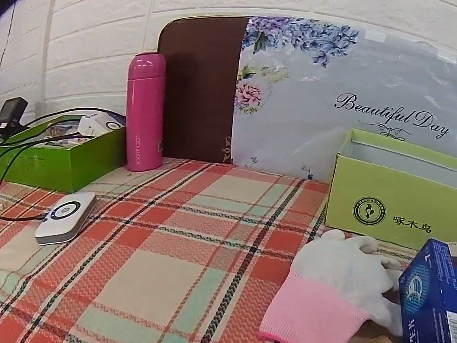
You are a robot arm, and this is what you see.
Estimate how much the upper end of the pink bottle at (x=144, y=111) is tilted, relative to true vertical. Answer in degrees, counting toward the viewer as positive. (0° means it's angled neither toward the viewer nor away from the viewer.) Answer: -5
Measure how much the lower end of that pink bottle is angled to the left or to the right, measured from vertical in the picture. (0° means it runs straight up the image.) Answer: To the left by 1°
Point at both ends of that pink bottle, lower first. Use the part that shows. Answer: (x=145, y=170) and (x=148, y=52)
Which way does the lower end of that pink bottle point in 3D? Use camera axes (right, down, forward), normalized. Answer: [-0.01, 0.96, 0.29]
